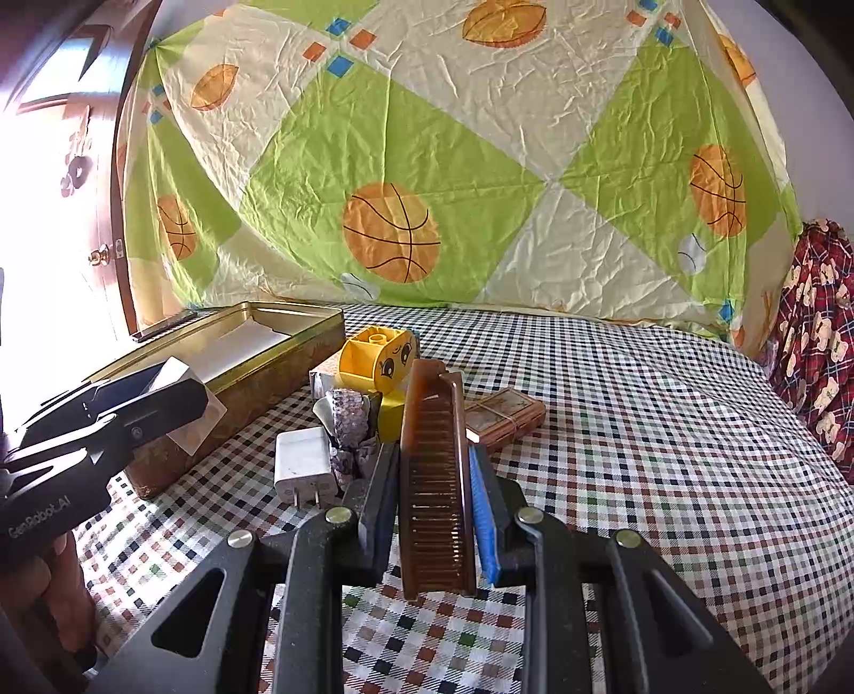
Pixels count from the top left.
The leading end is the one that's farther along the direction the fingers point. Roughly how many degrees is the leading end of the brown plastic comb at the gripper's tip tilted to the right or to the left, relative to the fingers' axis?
1° to the left
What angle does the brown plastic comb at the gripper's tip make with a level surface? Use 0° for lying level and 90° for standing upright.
23°
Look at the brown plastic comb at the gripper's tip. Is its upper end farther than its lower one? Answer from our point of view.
yes
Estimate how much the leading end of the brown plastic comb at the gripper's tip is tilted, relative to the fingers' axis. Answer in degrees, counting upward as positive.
35
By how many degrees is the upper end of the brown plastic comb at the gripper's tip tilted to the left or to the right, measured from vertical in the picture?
1° to the left
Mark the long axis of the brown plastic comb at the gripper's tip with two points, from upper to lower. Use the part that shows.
[432, 359] and [437, 600]
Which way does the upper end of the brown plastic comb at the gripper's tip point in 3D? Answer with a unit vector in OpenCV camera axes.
x=-0.01, y=-0.72, z=0.69
